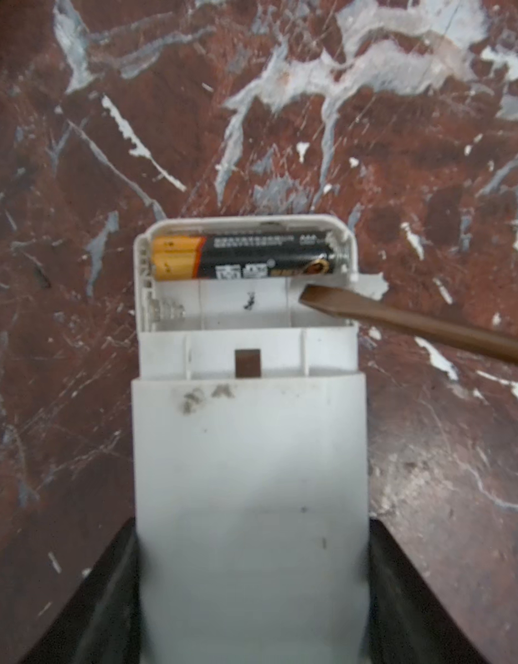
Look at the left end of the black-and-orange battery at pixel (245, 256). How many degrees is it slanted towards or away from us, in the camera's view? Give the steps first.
Ends: left (151, 260); right (337, 252)
Axis, right to left (right, down, forward): x=-1.00, y=0.06, z=-0.07
Result: 3° towards us
